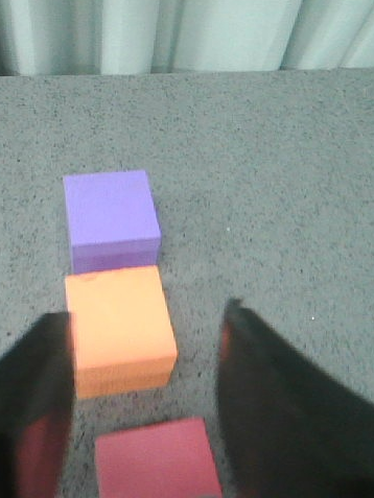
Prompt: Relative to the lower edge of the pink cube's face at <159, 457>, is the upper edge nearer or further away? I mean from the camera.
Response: Further away.

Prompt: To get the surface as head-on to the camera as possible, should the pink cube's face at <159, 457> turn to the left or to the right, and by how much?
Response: Turn it 6 degrees to the left.

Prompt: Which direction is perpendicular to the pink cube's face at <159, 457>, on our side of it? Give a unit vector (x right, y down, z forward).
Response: [0.15, -0.54, -0.83]

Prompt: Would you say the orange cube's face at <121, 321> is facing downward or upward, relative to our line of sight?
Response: Upward.

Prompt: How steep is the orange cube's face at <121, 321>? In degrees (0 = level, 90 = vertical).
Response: 0 degrees.

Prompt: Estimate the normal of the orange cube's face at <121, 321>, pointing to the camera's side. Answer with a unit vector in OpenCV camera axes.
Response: [0.14, -0.53, -0.83]

